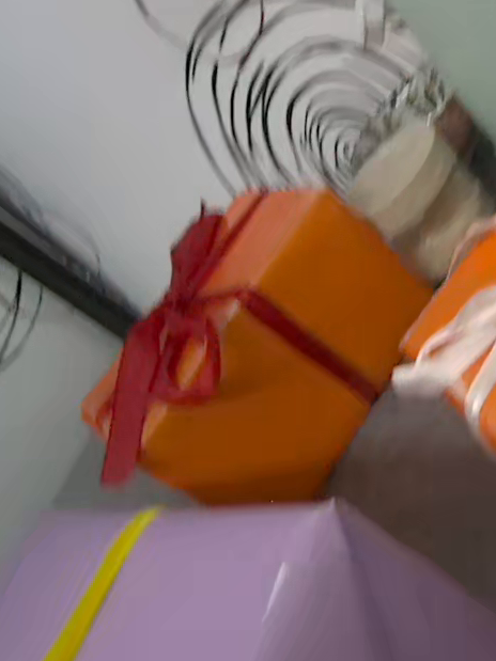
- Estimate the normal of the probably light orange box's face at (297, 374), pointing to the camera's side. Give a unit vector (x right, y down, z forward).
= [0.34, 0.15, -0.93]
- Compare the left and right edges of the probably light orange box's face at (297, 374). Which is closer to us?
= The left edge
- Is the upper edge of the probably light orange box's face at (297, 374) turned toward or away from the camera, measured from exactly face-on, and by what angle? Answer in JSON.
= {"direction": "toward", "degrees": 12}
